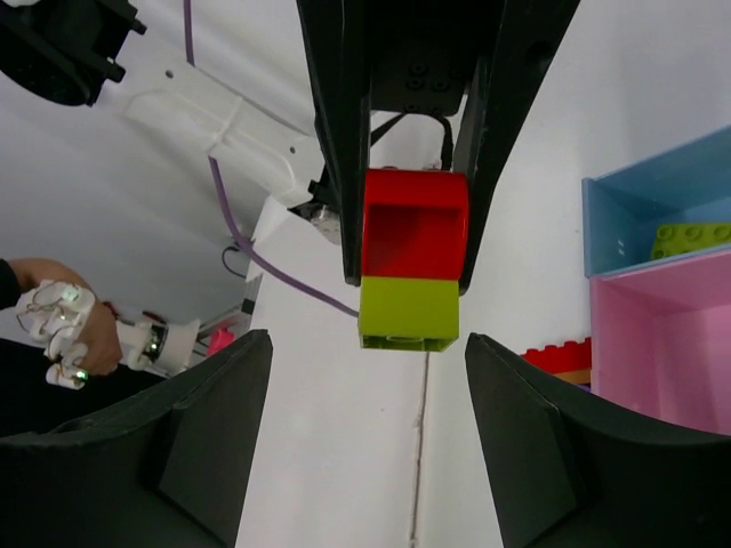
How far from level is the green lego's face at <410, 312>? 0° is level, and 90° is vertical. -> 52°
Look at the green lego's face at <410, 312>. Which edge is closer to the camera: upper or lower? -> The lower edge
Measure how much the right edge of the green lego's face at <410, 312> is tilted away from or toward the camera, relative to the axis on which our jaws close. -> 0°
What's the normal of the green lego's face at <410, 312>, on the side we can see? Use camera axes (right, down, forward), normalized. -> x=-0.01, y=-0.31, z=-0.95
